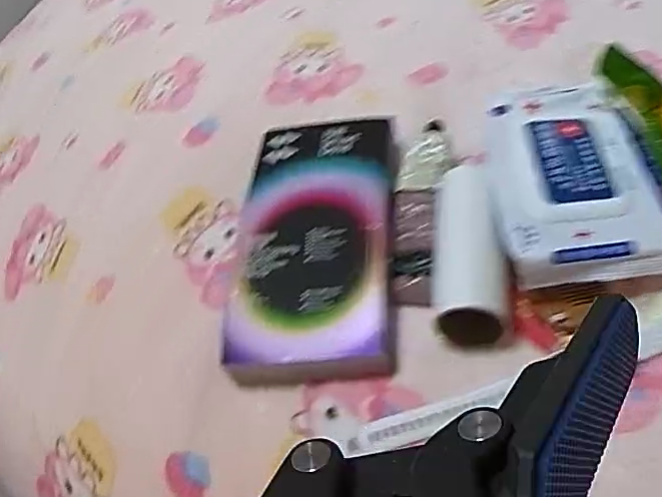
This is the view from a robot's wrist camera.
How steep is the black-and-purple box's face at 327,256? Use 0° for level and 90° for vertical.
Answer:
2 deg
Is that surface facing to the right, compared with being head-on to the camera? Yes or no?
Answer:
no
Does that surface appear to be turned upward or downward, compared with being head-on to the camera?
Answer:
up
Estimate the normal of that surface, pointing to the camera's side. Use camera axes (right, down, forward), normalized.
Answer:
[-0.27, -0.61, -0.74]
